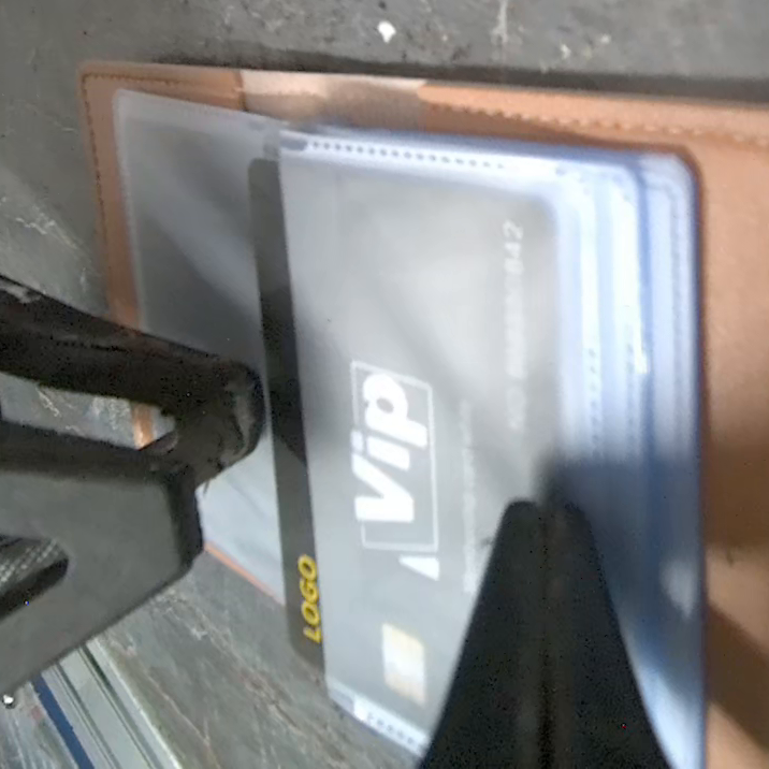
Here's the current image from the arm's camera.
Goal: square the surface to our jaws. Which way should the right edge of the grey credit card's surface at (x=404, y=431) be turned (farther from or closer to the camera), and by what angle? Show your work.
Normal (right, down, forward): (-0.70, 0.36, -0.61)
Line between the fingertips: (0.98, 0.03, -0.20)
Result: Turn it farther from the camera by 34 degrees

